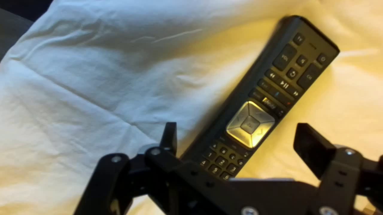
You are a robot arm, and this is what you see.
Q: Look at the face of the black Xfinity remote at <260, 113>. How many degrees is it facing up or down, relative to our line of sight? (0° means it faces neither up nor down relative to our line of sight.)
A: down by 12°
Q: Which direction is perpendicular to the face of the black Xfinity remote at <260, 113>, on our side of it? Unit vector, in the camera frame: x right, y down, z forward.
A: x=0.06, y=0.17, z=-0.98
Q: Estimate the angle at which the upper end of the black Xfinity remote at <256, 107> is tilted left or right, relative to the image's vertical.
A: right by 38°
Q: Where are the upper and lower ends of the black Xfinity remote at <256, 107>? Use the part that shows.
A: <319, 26> and <203, 177>
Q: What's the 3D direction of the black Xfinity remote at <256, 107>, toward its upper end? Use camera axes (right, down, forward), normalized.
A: x=0.59, y=-0.80, z=-0.10
